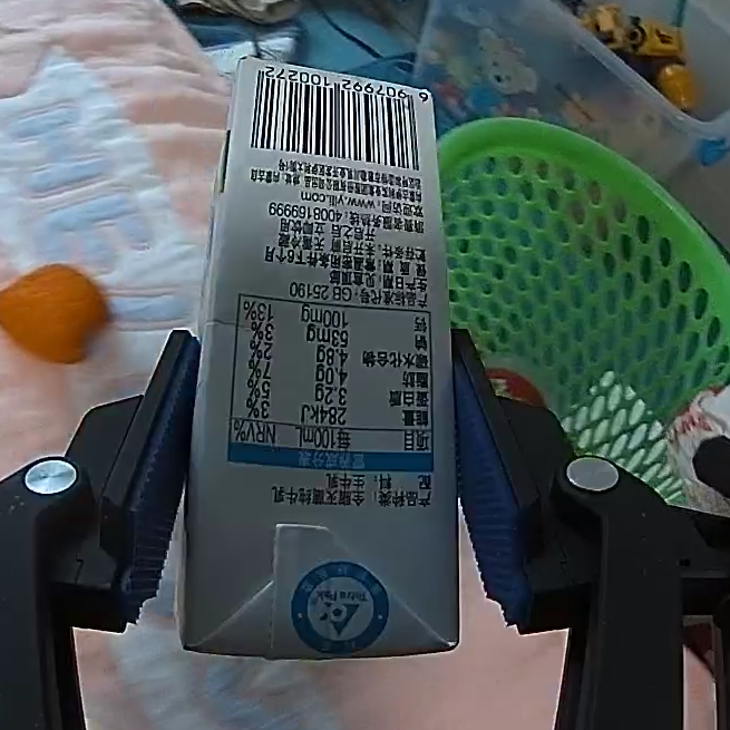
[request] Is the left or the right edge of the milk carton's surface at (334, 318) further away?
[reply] right
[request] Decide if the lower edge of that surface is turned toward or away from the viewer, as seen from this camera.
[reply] toward
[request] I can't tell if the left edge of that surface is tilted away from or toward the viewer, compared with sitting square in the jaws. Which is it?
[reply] toward
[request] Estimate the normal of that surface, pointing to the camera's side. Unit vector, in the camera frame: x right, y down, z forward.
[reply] x=0.23, y=-0.26, z=-0.94
